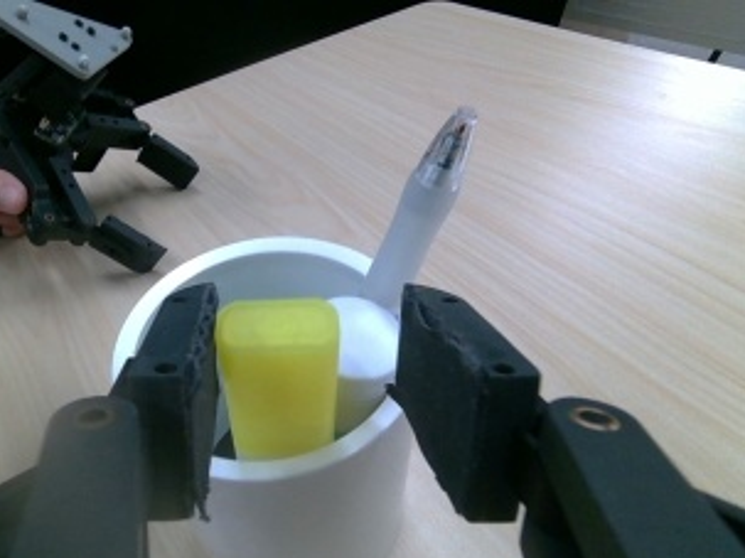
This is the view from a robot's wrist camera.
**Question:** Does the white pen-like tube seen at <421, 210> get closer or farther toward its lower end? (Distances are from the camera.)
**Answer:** Farther

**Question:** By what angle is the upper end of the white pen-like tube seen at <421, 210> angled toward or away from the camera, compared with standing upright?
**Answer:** Away from the camera by 8 degrees

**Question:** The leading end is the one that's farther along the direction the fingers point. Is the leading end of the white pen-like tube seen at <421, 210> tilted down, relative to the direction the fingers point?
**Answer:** Yes

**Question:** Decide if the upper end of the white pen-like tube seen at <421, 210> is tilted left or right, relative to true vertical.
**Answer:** Right

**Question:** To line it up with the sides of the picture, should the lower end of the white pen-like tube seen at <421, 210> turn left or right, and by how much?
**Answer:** Turn it right by 25 degrees

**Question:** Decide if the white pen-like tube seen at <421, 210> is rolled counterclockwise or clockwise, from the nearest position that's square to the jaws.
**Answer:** Clockwise

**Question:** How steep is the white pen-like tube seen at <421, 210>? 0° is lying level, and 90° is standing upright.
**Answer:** 69 degrees

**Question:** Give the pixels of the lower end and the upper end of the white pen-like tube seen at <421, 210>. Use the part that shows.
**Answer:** <377, 304> and <469, 108>

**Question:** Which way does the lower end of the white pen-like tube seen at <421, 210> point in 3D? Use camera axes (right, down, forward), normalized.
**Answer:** (-0.33, 0.76, 0.56)

